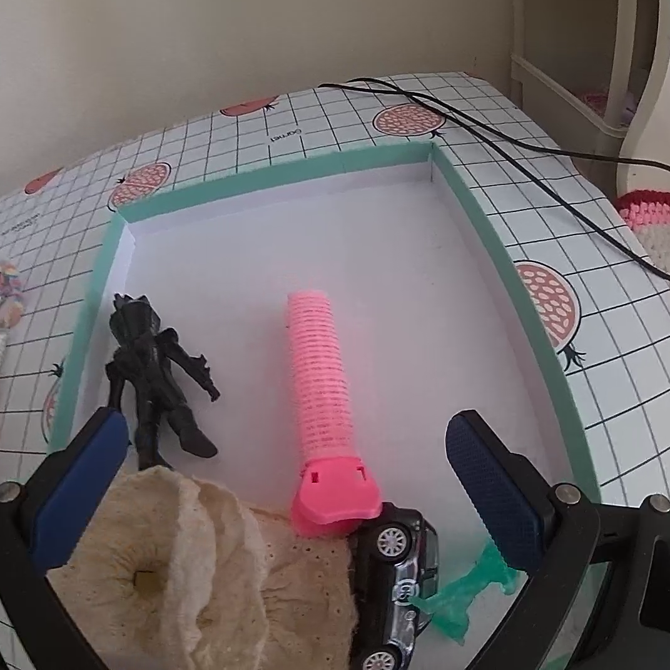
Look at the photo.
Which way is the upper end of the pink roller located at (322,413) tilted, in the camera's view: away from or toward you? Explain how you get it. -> Ends: upper (304,291); lower (338,534)
Axis, lower to upper (right, down, forward): [-0.16, -0.79, 0.60]
Result: away from me
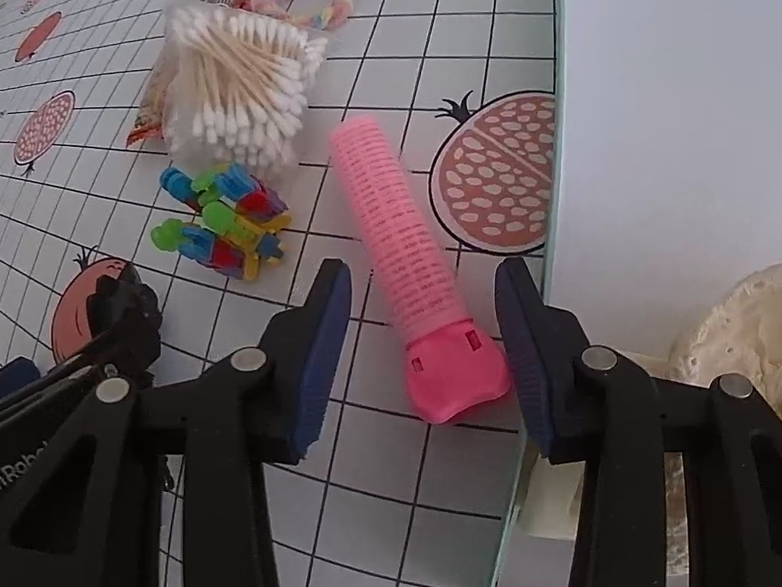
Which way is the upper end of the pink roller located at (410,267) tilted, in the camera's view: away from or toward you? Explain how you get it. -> Ends: upper (350,119); lower (473,412)
Axis, lower to upper (right, down, forward): [-0.33, -0.86, 0.38]
Result: away from me
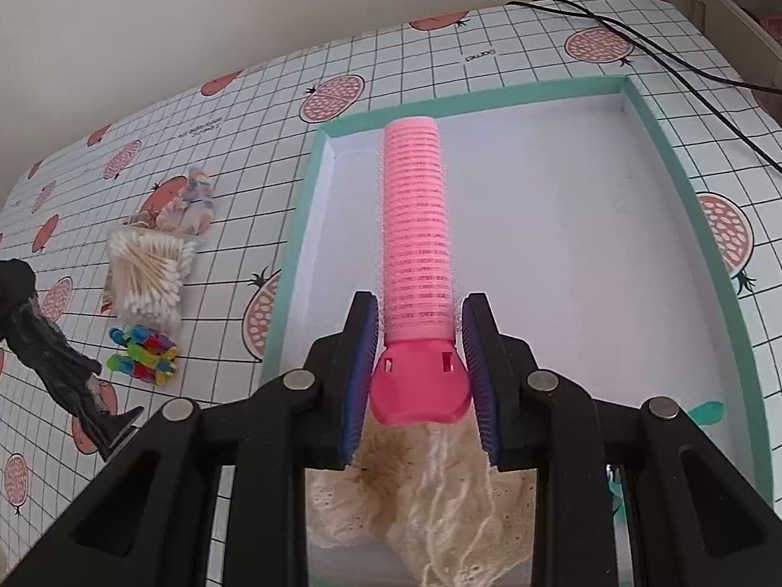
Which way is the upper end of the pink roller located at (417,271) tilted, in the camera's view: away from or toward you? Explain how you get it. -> Ends: upper (412,117); lower (421,424)
Axis, lower to upper (right, down, forward): [0.00, -0.95, 0.31]
Result: away from me
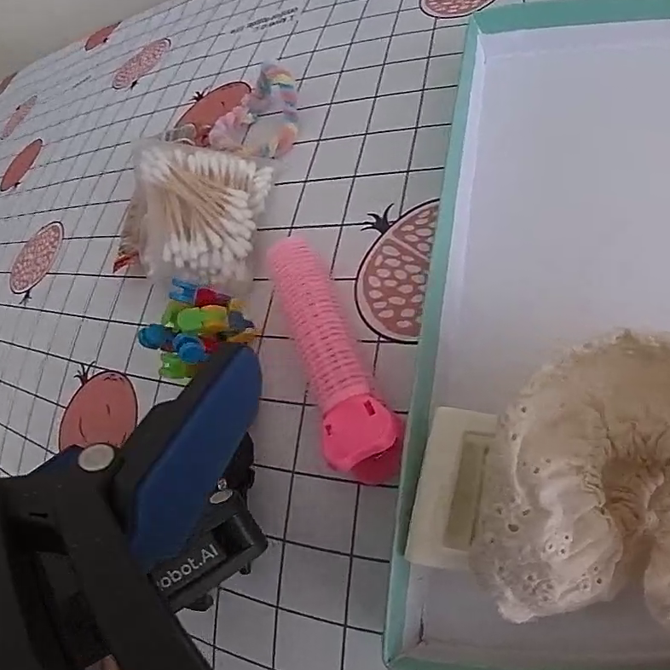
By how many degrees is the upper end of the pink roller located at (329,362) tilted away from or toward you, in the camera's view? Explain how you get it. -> Ends: upper (287,237); lower (380,483)
Axis, lower to upper (right, down, forward): [-0.29, -0.78, 0.56]
Result: away from me by 33 deg
